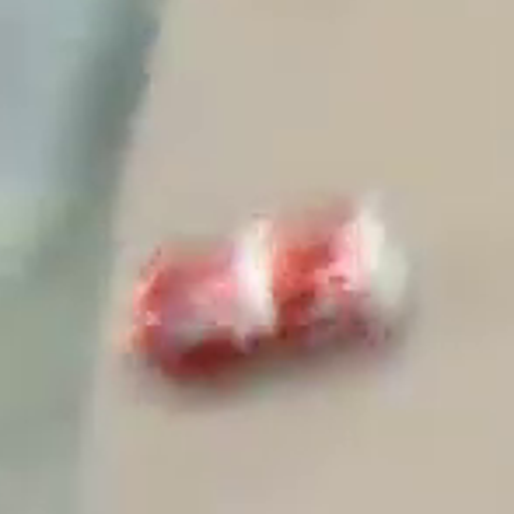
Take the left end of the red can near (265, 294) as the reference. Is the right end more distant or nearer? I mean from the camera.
nearer
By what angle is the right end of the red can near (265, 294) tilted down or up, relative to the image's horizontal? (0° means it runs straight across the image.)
up by 14 degrees
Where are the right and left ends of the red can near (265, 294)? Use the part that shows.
(403, 262) and (128, 329)
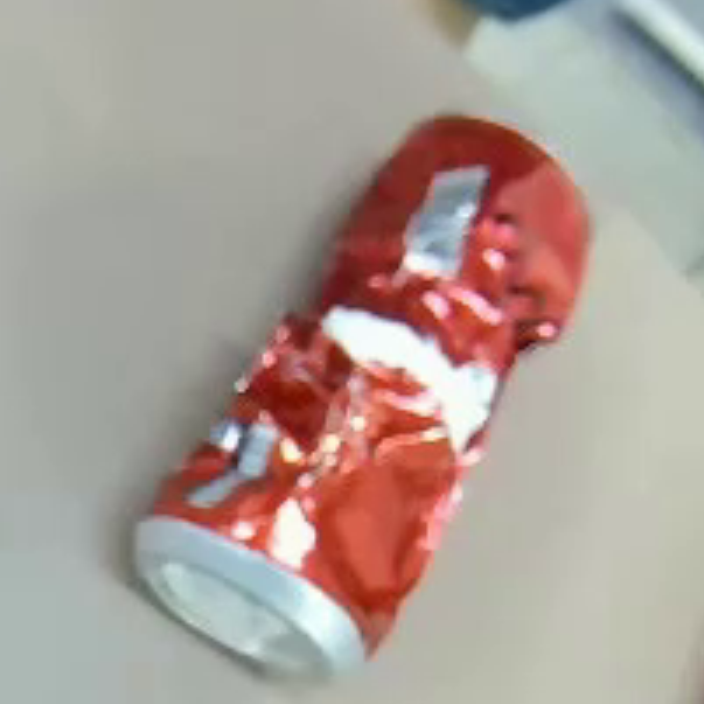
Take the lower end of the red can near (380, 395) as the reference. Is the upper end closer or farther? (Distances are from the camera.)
farther
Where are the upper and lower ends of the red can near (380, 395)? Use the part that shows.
(534, 143) and (215, 642)
